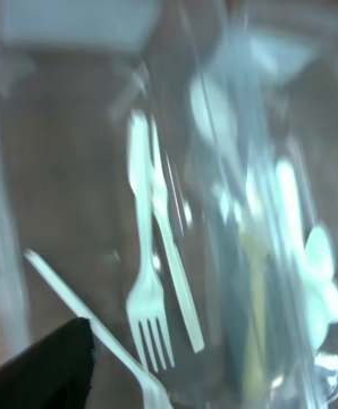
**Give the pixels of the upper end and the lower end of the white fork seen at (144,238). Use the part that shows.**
(136,111) and (152,371)

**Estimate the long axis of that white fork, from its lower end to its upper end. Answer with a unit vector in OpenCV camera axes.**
(-0.07, -0.99, 0.13)

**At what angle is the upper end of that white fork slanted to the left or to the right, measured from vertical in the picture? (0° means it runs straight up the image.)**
4 degrees left

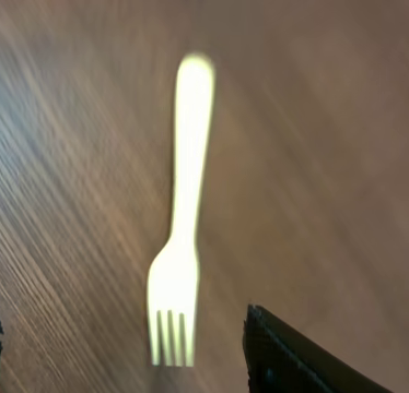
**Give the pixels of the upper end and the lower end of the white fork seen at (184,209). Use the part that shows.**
(199,54) and (167,366)

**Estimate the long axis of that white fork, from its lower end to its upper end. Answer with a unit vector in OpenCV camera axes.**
(0.08, -0.96, 0.26)

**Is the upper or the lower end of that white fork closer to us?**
Lower

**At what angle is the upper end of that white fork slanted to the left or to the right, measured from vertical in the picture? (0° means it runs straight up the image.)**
6 degrees right

